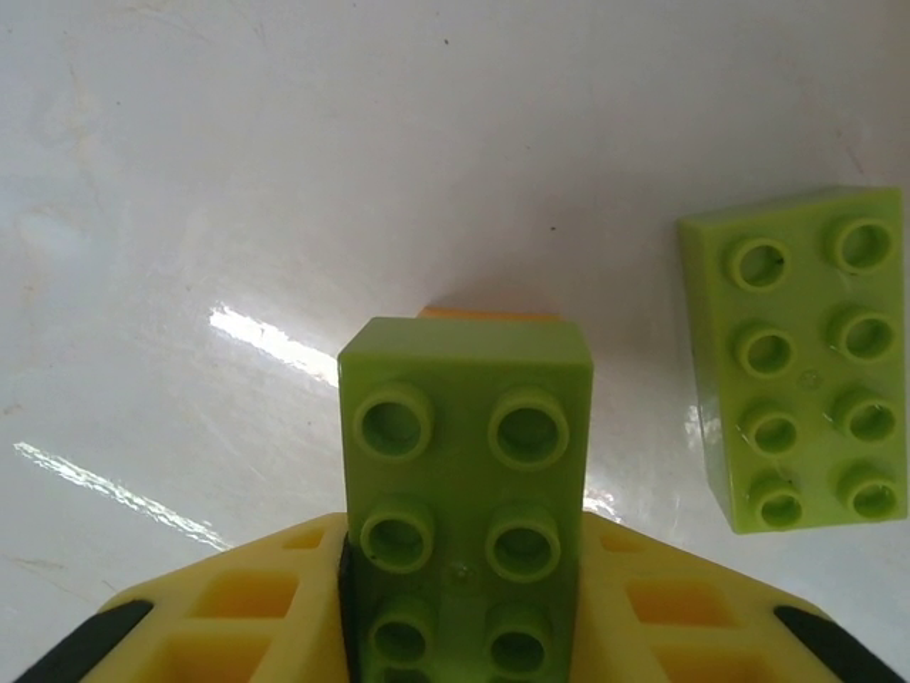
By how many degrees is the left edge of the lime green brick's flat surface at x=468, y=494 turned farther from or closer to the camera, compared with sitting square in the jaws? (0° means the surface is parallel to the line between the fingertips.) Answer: 5 degrees farther from the camera
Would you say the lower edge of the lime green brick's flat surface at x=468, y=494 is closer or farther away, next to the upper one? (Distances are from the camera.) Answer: farther away
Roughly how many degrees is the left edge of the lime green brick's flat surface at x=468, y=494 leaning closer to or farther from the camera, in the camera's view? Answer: 4 degrees farther from the camera
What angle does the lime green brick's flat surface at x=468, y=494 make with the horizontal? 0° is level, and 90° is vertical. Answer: 6 degrees
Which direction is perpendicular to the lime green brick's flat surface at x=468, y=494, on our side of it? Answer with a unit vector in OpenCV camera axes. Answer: x=-0.09, y=0.21, z=-0.97
